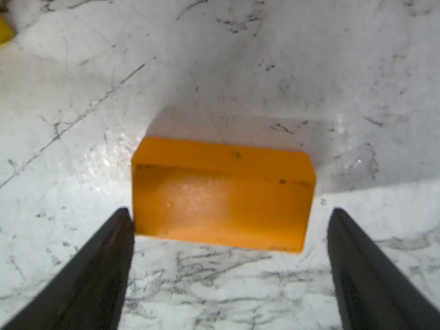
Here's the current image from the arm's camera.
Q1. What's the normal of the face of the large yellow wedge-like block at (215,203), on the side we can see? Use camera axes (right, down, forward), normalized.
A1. x=-0.10, y=0.52, z=-0.85

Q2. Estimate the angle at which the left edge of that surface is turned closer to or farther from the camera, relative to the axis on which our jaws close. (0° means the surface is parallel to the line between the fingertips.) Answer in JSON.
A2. {"direction": "farther", "degrees": 4}

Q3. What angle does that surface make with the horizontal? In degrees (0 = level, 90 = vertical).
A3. 5°

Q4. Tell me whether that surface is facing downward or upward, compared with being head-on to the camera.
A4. Down

